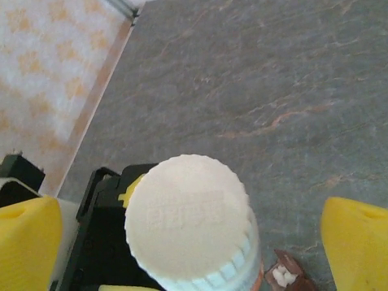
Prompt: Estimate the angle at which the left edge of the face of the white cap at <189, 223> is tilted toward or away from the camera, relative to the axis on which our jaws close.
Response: Away from the camera by 11 deg

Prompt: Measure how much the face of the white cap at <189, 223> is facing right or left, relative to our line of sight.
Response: Left by 12 deg

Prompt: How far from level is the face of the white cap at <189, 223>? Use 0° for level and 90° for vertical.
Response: 24 deg

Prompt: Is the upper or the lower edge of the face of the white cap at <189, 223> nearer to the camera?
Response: The lower edge

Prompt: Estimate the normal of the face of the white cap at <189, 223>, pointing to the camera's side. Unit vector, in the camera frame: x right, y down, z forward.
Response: [-0.19, -0.46, -0.87]

